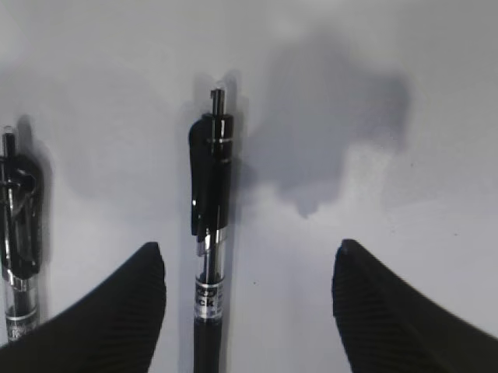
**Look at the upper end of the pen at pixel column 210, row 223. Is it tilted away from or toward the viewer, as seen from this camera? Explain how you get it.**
Ends: upper column 211, row 88; lower column 208, row 372
Axis, lower to upper (right, down, forward): [0.04, -0.95, -0.31]
Result: toward the viewer

